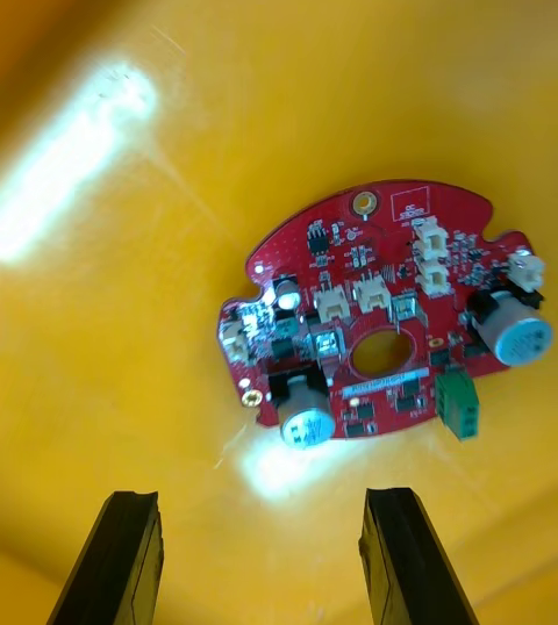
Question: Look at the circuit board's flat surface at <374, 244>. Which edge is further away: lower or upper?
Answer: lower

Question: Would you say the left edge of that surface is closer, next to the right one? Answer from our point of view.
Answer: yes

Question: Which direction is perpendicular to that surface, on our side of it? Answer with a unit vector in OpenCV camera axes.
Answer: (0.09, 0.51, -0.86)

